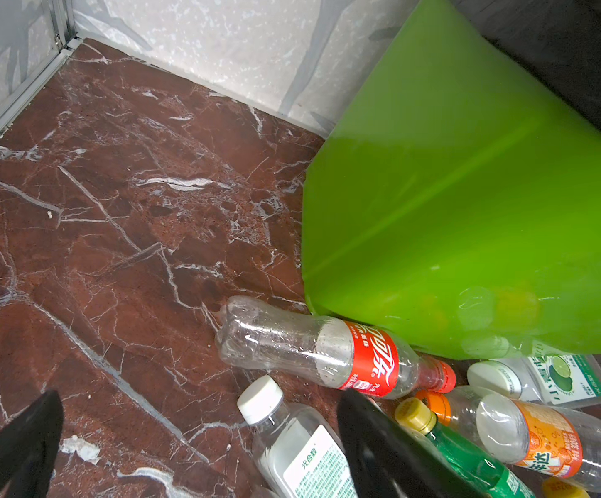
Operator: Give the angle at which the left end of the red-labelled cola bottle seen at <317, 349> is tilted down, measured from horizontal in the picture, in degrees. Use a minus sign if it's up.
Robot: -15
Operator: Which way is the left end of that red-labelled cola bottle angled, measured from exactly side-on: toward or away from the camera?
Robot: Toward the camera.
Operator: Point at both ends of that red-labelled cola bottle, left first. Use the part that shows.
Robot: <218, 321> and <454, 386>
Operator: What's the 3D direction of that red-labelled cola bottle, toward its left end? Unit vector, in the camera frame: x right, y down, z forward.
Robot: [-0.88, -0.26, -0.39]
